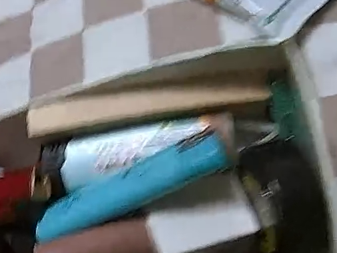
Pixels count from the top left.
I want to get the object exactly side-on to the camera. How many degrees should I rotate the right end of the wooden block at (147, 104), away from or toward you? turn it away from me by 7°
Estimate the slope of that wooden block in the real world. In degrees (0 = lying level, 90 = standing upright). 14°
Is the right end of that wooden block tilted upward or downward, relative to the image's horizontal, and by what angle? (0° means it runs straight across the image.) up by 7°
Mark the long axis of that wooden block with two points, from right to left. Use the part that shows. (270, 92) and (26, 124)
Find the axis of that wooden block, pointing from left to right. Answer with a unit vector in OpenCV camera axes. x=0.99, y=-0.12, z=-0.06
